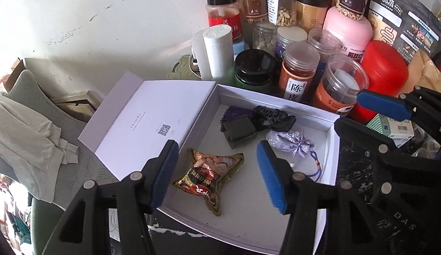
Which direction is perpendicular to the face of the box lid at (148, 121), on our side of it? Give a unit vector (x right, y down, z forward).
(-0.35, -0.52, -0.78)
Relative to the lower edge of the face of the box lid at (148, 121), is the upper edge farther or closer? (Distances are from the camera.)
Farther.
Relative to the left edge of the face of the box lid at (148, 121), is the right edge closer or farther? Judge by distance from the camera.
Closer.
